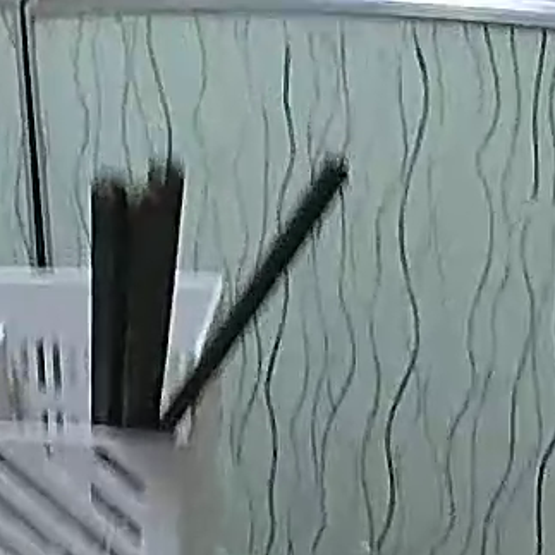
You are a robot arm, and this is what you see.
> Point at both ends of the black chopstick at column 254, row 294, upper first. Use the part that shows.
column 343, row 160 and column 164, row 428
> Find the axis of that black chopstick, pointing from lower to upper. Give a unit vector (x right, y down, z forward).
x=0.50, y=-0.72, z=-0.48
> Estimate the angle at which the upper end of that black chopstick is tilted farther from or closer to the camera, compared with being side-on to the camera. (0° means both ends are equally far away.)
31 degrees closer
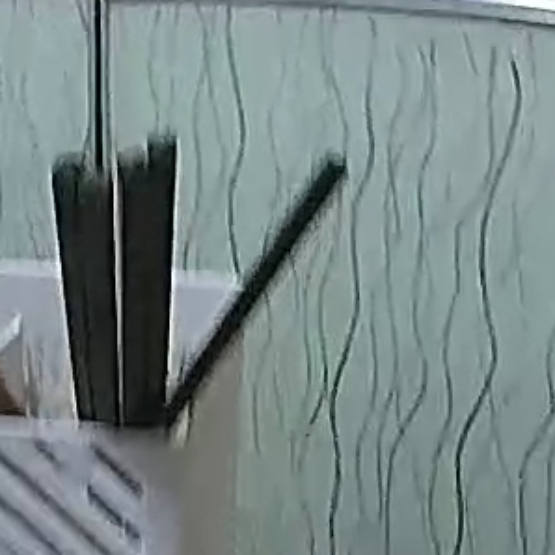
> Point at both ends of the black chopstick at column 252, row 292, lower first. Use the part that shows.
column 163, row 425 and column 341, row 160
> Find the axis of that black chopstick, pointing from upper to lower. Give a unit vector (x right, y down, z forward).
x=-0.48, y=0.71, z=0.51
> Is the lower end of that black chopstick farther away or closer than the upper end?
Farther away
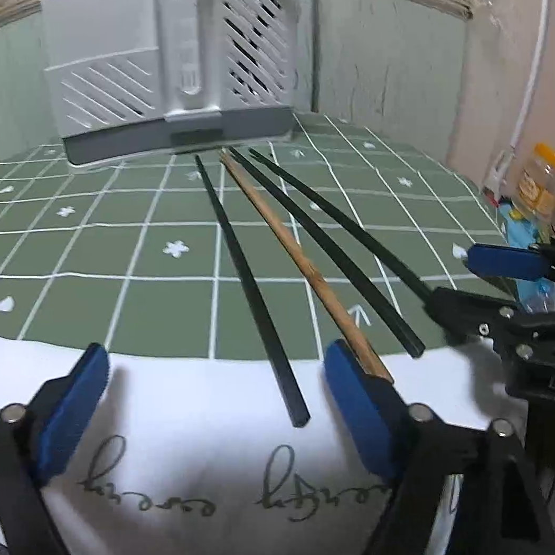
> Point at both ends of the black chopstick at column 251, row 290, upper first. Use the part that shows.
column 195, row 155 and column 303, row 425
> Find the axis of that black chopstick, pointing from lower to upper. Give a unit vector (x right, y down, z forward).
x=-0.34, y=-0.67, z=0.66
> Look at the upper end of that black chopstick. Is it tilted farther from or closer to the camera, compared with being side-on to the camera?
Farther
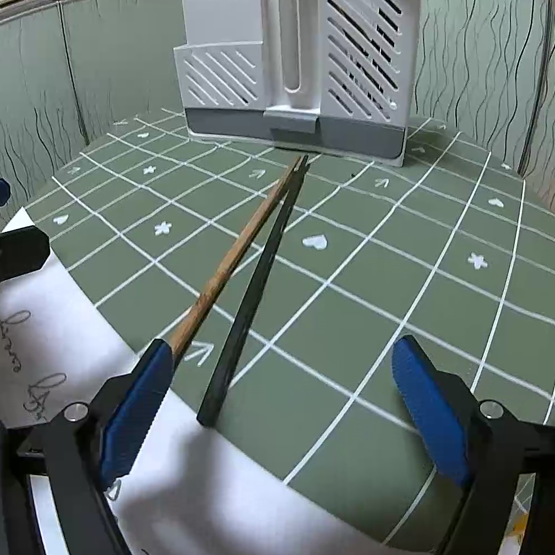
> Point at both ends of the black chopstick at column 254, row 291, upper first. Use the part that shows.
column 307, row 156 and column 203, row 426
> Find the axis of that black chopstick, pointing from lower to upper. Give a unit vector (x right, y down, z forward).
x=0.24, y=-0.71, z=0.67
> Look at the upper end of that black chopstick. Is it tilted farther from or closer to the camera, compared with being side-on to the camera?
Farther
